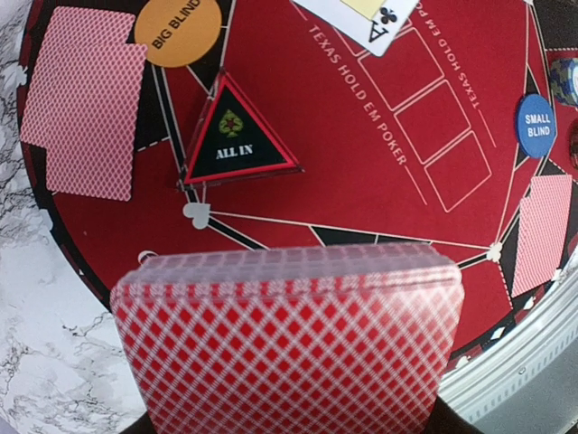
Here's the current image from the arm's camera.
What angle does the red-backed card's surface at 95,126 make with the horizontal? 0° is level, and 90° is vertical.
2°
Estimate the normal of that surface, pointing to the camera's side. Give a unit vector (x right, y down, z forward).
[0.07, 0.28, -0.96]
